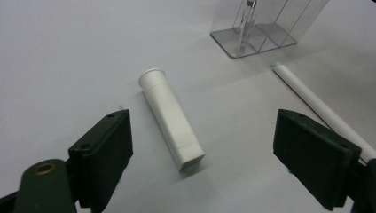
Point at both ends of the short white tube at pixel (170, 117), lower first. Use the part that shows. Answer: (193, 164) and (147, 71)
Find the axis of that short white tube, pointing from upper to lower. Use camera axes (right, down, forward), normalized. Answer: (0.44, 0.78, -0.44)
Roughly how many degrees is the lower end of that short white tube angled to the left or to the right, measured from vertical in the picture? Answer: 26° right.
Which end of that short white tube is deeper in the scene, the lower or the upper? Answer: Upper.
